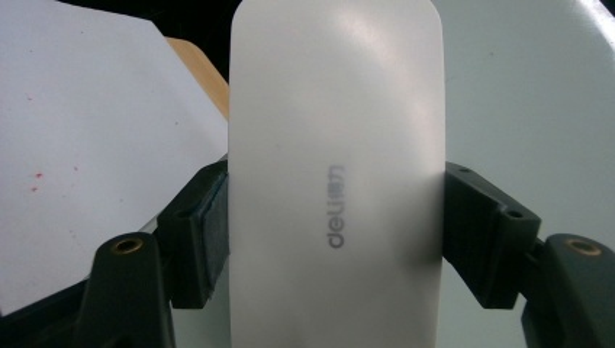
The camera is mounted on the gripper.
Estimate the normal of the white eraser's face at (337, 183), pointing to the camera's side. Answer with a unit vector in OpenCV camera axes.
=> [0.01, 0.01, -1.00]
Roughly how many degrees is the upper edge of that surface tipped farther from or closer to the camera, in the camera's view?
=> Closer to the camera by 2 degrees
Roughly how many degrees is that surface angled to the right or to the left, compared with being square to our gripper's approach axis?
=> 0 degrees
